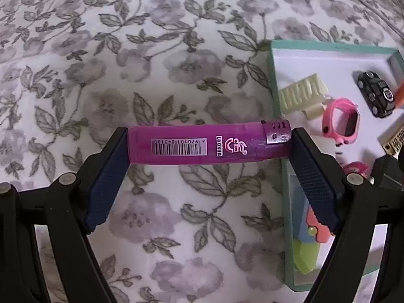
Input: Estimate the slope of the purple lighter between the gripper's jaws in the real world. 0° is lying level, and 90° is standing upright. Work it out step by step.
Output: Ends: right <291, 135>; left <127, 148>
Axis, left to right (right, down, forward): [1.00, -0.08, -0.02]
Up: [-0.02, -0.29, -0.96]
Result: 1 degree.
